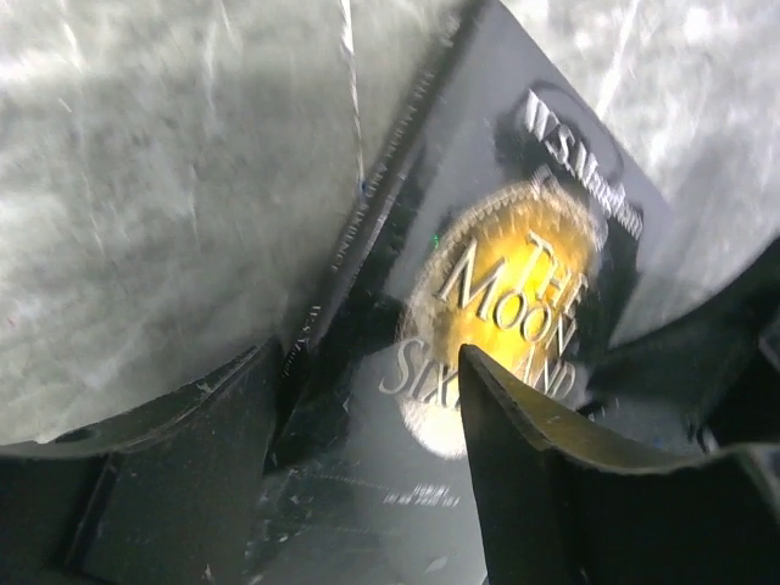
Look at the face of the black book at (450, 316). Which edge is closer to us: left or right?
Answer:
left
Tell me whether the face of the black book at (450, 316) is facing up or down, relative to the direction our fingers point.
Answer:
up
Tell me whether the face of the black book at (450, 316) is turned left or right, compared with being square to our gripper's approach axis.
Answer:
right
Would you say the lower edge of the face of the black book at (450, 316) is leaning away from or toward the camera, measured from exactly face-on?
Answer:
away
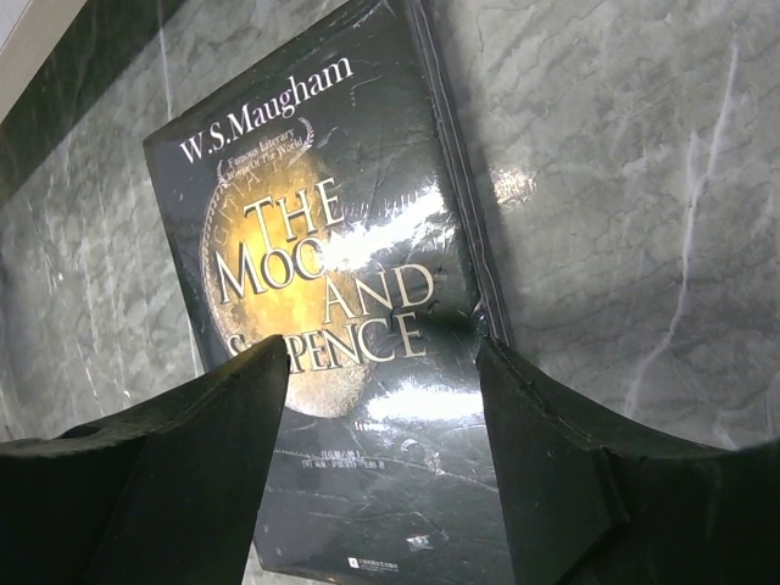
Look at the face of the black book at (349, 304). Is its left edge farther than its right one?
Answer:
yes
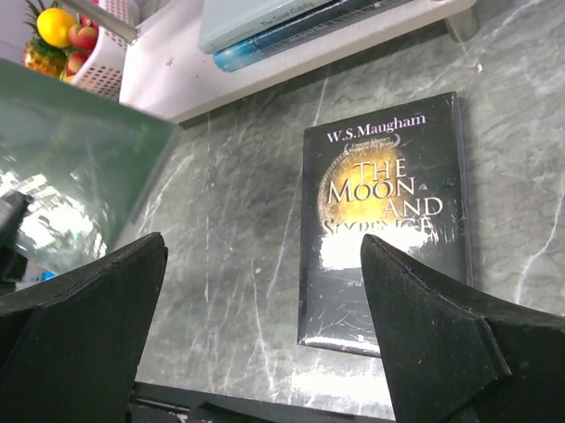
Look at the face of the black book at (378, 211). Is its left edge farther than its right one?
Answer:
yes
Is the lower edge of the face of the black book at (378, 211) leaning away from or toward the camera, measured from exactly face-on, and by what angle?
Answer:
11 deg toward
